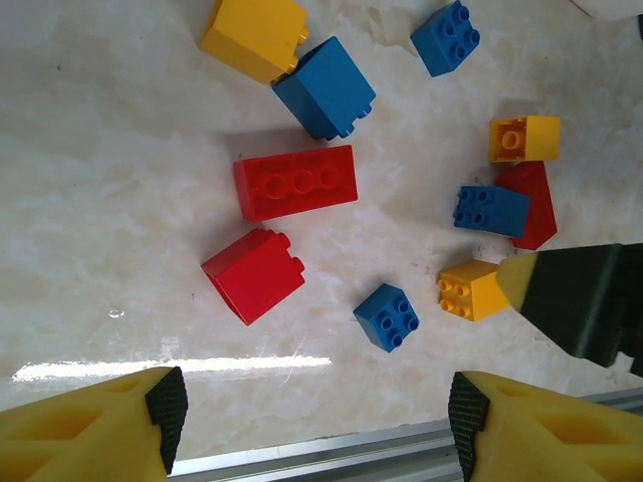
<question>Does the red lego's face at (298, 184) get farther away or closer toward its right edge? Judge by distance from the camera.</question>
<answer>farther away</answer>
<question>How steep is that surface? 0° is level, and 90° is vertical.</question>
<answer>2°</answer>
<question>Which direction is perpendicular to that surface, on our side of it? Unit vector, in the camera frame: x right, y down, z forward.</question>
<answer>x=0.47, y=0.16, z=-0.87</answer>
